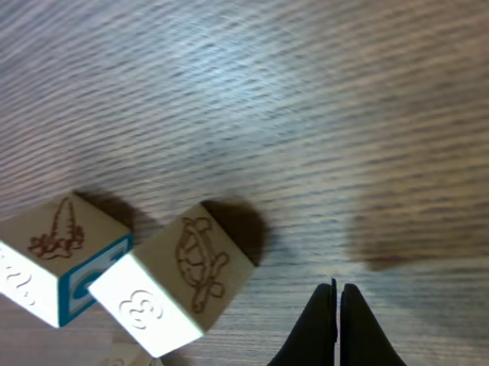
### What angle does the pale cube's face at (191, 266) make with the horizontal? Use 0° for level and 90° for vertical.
88 degrees

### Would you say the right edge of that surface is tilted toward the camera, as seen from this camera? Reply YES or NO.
NO

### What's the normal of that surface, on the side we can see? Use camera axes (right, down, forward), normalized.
x=0.56, y=-0.47, z=-0.68

